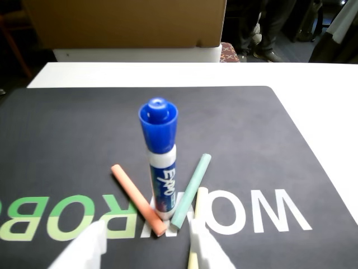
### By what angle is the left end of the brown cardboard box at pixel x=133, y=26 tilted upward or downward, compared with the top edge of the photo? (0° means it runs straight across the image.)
Down by 1 degree

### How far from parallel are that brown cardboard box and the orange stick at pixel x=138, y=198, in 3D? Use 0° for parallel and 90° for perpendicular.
52 degrees

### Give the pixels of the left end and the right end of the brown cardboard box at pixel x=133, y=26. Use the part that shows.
x=30, y=29 and x=223, y=25

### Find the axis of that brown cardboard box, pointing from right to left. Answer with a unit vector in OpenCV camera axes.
[-1.00, 0.02, -0.03]

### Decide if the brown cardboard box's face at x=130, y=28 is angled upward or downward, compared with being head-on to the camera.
Down

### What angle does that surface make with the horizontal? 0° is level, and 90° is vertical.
90 degrees

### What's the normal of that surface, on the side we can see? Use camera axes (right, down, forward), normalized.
[0.04, 0.74, -0.68]

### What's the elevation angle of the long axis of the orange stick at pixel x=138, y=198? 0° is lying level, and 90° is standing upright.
0 degrees

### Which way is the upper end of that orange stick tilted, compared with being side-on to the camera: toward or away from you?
Away

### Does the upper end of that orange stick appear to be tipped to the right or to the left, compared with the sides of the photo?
Left

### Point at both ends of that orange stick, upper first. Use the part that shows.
x=113, y=165 and x=163, y=233

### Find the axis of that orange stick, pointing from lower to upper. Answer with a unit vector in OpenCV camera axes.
[-0.65, -0.57, 0.50]

